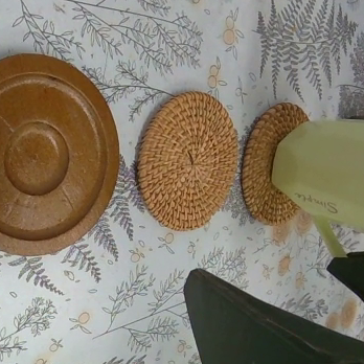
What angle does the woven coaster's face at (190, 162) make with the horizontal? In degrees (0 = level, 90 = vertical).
2°.
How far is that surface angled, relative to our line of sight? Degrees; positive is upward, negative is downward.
-7
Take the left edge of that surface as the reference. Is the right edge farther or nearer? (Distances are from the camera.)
Farther.
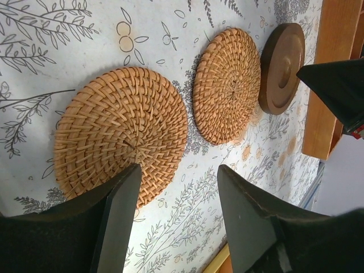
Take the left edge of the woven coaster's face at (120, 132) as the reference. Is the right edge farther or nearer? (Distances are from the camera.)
Farther.
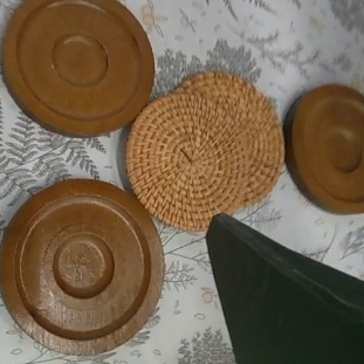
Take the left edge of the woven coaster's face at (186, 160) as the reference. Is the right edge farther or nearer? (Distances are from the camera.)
Farther.
